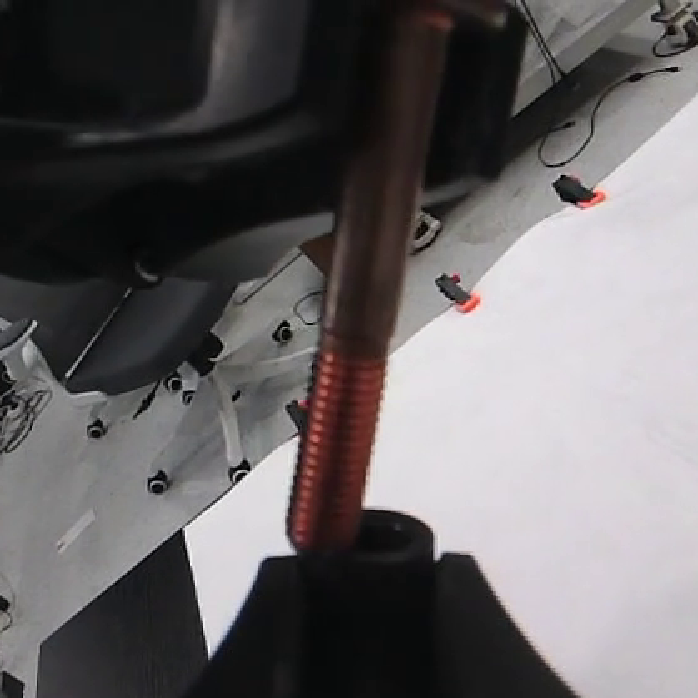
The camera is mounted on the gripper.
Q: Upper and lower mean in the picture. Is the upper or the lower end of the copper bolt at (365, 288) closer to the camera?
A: Upper.
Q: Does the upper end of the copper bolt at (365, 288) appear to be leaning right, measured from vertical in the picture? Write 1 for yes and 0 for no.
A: 1
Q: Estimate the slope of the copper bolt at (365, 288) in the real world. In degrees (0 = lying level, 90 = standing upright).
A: 40°.
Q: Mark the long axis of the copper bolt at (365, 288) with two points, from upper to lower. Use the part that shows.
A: (420, 4) and (313, 553)
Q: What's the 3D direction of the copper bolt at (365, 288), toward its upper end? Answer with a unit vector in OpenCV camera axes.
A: (0.18, -0.95, -0.26)
